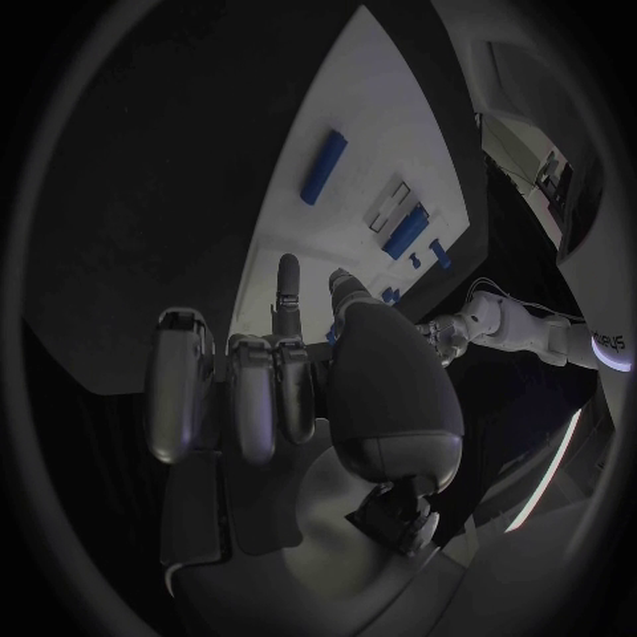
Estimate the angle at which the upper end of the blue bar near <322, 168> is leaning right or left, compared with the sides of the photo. 28 deg right
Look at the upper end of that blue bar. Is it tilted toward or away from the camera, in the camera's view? toward the camera
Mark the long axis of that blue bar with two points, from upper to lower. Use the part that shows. <341, 134> and <305, 201>
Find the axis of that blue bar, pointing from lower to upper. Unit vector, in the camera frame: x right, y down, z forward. x=0.53, y=-0.54, z=-0.65
